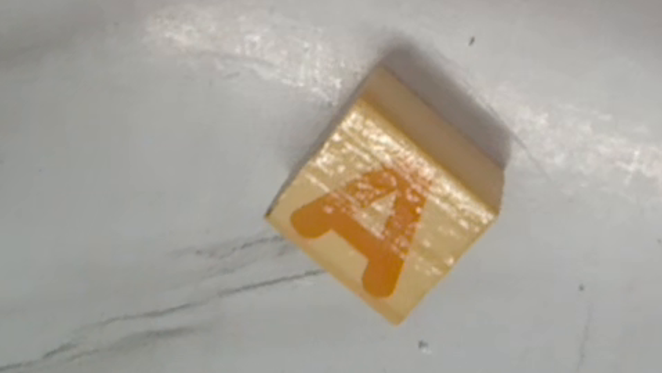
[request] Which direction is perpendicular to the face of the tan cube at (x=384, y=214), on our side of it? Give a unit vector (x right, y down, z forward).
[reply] x=-0.27, y=0.46, z=-0.84
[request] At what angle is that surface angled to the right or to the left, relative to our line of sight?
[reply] To the left by 15°.
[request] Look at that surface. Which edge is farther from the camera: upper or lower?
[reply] The lower edge.
